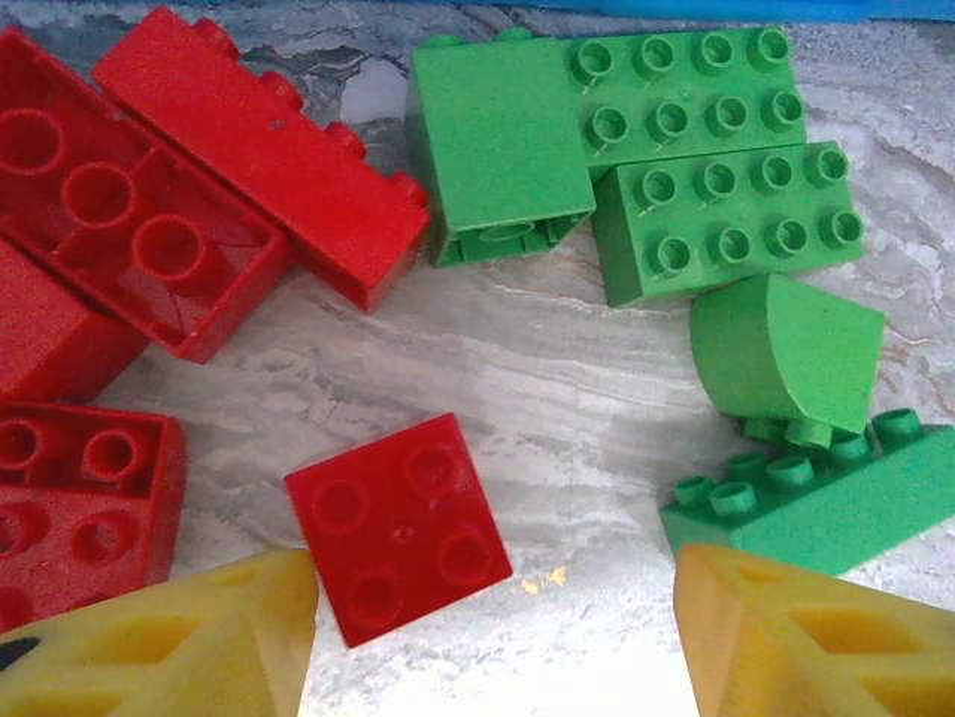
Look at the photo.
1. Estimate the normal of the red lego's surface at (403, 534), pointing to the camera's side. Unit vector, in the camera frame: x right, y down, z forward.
(0.23, -0.16, -0.96)
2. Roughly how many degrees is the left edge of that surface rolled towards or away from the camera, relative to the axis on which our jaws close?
towards by 15 deg
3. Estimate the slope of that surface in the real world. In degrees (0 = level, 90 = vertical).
5 deg
